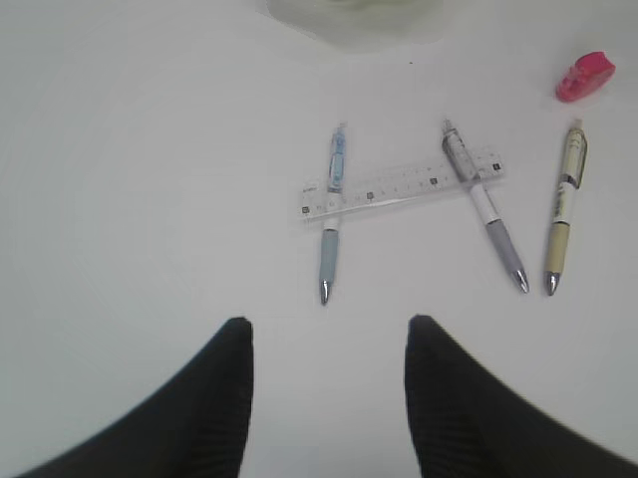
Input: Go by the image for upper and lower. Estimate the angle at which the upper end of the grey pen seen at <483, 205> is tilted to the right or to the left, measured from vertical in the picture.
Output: 27 degrees to the left.
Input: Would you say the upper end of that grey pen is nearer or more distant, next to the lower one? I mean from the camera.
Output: More distant.
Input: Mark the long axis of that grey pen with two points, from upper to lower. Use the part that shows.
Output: <442, 121> and <527, 292>
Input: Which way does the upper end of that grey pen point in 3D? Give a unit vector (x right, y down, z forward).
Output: [-0.32, -0.89, 0.32]
